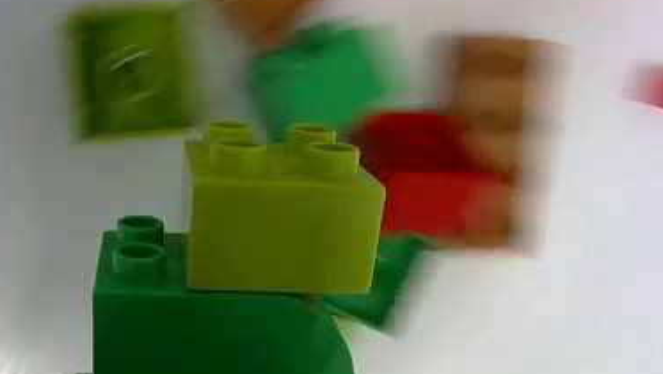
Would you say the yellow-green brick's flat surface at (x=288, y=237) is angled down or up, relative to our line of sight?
down
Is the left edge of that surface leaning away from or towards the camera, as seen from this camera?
towards the camera
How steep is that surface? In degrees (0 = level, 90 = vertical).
15 degrees
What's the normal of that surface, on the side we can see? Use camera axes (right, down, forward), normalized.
[0.20, 0.28, -0.94]
